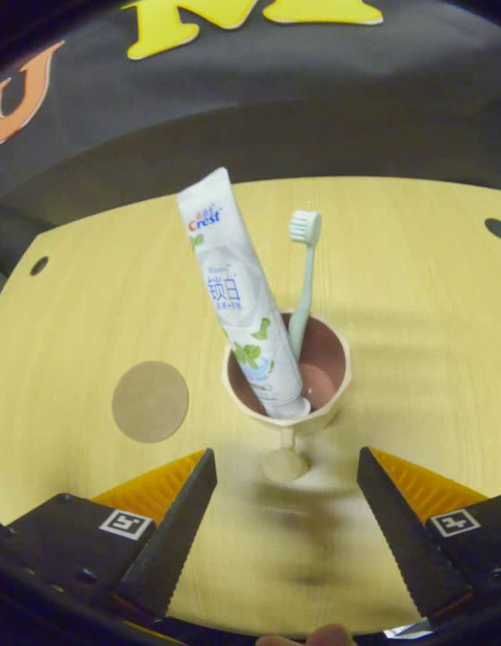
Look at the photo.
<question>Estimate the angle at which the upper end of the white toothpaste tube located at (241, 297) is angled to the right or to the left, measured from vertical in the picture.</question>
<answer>To the left by 21°</answer>
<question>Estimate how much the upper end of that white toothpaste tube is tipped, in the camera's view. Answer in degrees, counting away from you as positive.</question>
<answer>-12</answer>
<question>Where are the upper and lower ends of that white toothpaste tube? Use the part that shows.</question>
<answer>(197, 174) and (291, 419)</answer>
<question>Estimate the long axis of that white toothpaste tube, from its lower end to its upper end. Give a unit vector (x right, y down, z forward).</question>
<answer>x=-0.32, y=-0.91, z=-0.26</answer>
